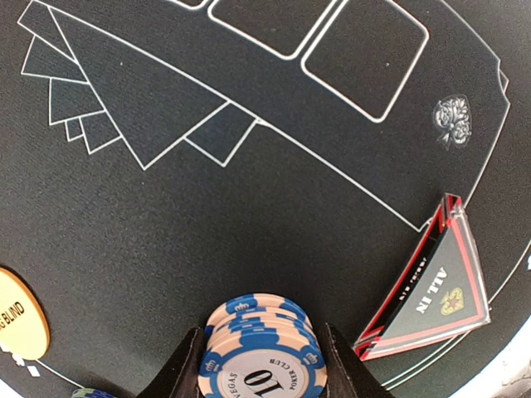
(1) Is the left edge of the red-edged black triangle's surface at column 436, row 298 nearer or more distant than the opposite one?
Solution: Nearer
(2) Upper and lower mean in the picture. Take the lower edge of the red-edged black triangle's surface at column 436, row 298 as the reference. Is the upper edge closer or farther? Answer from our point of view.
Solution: Closer
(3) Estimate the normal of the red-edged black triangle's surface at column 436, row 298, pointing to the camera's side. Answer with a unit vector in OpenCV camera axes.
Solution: x=0.08, y=0.14, z=-0.99
